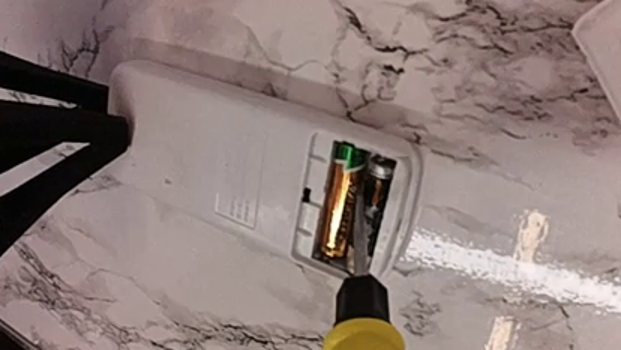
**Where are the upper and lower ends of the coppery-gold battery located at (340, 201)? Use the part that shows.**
(351, 144) and (329, 258)

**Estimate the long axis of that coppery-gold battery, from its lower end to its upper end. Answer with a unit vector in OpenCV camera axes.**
(0.14, -0.91, -0.39)

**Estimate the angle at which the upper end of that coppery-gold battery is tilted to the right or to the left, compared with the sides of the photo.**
11° to the right

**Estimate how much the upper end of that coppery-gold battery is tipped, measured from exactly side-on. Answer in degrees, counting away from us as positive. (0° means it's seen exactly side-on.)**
-25

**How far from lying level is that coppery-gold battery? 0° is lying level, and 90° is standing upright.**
1°

